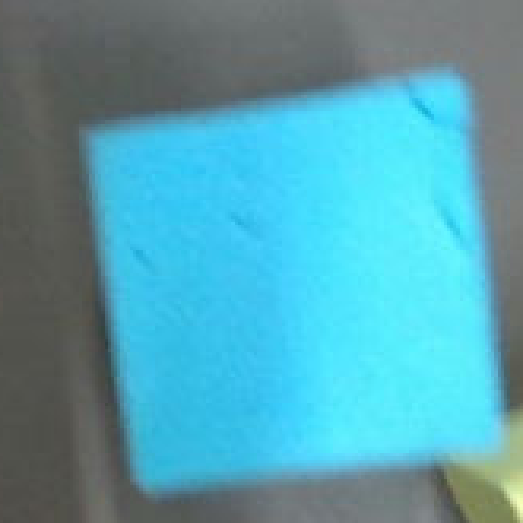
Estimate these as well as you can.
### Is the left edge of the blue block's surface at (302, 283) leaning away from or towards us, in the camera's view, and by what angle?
towards us by 5°

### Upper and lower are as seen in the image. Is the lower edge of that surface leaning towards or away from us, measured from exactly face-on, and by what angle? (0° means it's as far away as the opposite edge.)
towards us by 3°

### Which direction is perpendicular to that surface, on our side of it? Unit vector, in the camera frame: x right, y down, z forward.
x=0.06, y=-0.07, z=-1.00

